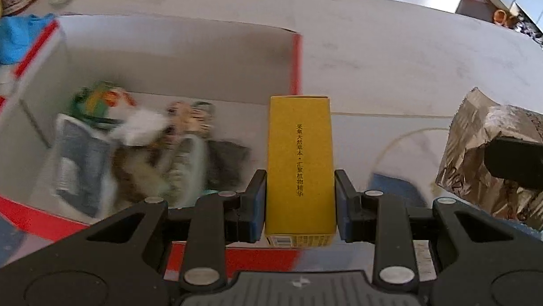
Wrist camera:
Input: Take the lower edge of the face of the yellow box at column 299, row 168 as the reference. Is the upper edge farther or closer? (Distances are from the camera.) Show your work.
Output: Normal (right, down, forward): x=-0.07, y=-0.44, z=-0.89
Result: Farther
